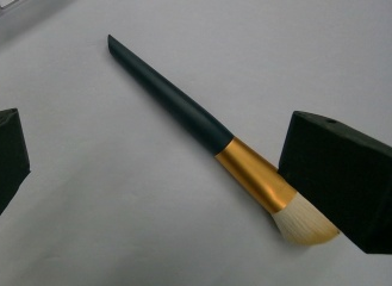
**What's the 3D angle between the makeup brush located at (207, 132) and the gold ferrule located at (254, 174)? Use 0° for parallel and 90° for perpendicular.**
1 deg

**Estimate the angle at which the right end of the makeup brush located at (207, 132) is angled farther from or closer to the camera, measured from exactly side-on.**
1 deg farther from the camera

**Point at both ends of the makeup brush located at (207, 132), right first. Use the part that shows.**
(327, 242) and (105, 40)

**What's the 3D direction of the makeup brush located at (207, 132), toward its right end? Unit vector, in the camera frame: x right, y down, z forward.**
x=0.73, y=0.69, z=0.01

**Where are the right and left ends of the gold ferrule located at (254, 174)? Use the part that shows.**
(286, 205) and (225, 146)

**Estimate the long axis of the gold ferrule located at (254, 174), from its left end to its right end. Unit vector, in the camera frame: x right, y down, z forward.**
x=0.71, y=0.70, z=0.00

